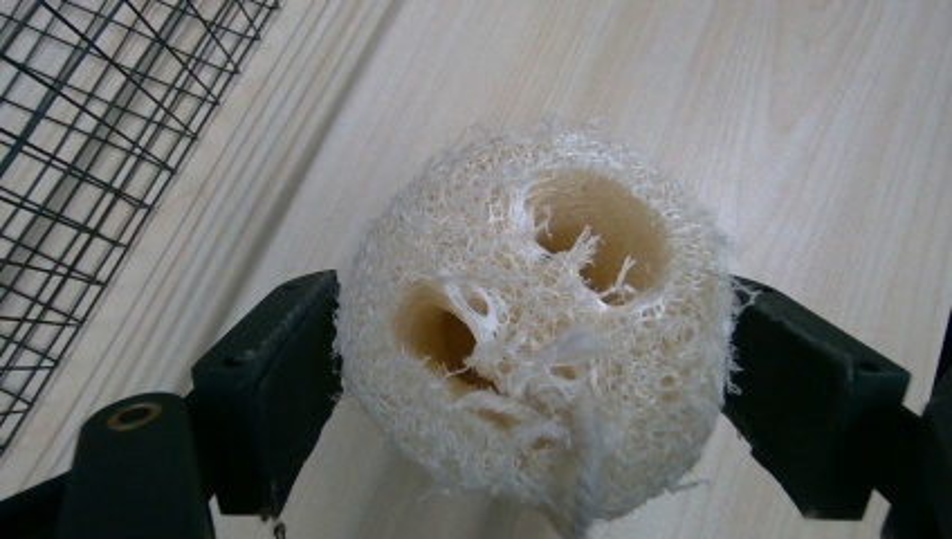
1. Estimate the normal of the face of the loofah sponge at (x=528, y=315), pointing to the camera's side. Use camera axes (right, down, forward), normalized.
x=-0.06, y=-0.38, z=-0.92
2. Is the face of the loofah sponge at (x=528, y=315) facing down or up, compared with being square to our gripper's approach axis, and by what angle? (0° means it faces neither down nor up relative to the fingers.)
40 deg up
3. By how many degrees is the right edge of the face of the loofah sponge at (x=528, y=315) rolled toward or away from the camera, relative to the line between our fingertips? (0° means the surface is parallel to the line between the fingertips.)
3 deg toward the camera
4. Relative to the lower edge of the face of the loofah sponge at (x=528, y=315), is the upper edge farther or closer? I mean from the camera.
farther
